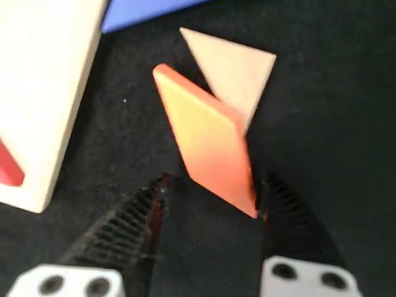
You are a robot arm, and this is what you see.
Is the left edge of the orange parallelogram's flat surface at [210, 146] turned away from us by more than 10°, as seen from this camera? yes
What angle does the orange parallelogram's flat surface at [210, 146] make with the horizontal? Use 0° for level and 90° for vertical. 26°
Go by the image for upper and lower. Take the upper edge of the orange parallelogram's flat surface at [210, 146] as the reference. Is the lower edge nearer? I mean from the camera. no
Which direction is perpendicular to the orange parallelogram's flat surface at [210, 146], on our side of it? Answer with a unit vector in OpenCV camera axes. (-0.31, 0.56, -0.76)
